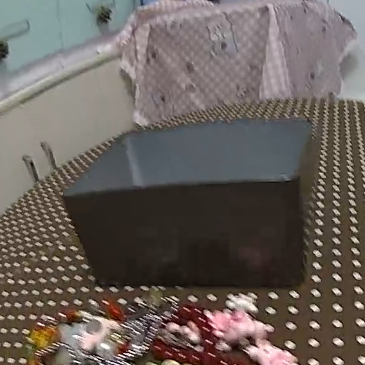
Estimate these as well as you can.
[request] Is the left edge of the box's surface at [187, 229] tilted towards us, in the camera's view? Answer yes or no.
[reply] No.
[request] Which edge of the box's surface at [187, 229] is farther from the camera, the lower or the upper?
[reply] Lower.
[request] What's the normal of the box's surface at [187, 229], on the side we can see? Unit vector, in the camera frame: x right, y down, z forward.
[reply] [-0.33, 0.46, -0.82]
